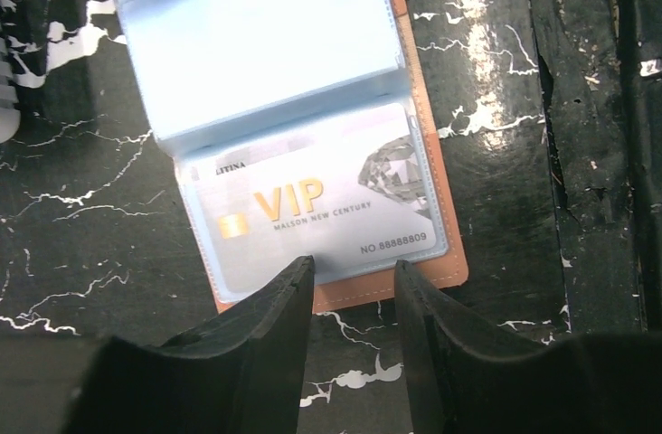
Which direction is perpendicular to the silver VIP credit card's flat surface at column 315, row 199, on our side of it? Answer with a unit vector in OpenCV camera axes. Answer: x=-0.21, y=0.18, z=-0.96
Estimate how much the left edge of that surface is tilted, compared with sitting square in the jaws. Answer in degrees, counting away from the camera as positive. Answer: 8
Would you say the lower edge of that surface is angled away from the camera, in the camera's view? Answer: yes
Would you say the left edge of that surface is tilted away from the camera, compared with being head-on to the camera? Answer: yes
